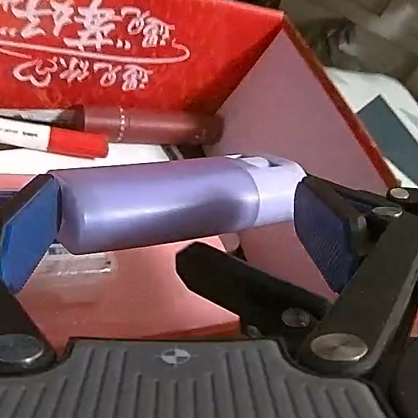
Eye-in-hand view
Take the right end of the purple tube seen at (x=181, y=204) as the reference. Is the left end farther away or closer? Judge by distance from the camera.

closer

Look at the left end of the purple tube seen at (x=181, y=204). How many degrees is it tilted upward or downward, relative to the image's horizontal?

downward by 8 degrees

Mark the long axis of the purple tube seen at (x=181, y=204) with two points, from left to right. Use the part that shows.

(x=55, y=218) and (x=306, y=184)

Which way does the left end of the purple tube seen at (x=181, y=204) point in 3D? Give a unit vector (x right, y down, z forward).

(-0.83, 0.13, -0.55)

